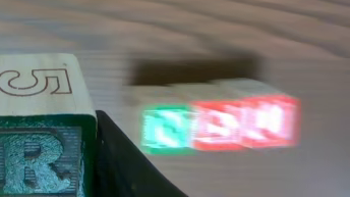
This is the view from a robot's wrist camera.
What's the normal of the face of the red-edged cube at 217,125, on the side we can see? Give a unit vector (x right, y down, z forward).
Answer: [0.46, 0.35, -0.82]
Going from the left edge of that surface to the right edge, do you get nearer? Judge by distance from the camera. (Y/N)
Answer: N
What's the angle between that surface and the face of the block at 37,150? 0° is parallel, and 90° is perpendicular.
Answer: 5 deg
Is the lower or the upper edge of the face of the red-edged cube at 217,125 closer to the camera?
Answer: the upper edge
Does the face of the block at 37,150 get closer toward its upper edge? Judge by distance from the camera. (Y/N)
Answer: Y
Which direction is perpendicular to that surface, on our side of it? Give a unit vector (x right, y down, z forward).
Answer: [0.39, 0.41, -0.83]
